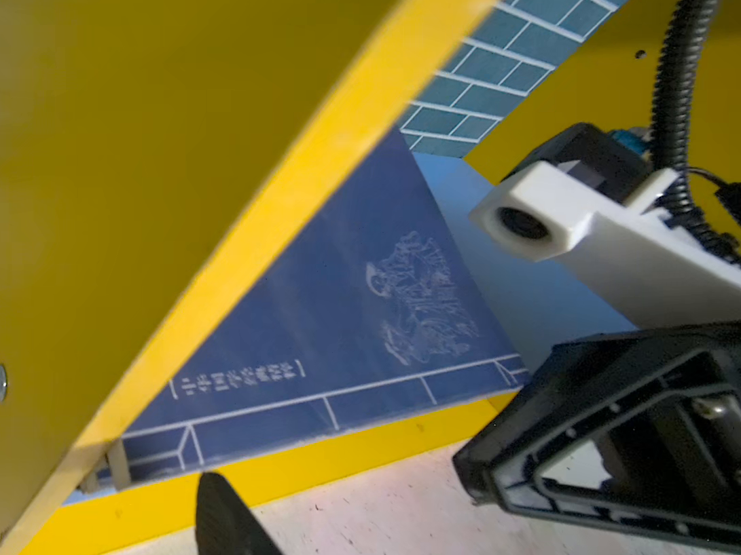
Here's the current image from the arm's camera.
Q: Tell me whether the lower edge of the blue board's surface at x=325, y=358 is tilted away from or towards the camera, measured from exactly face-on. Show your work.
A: Normal (right, down, forward): [0.72, -0.46, -0.52]
Result: towards
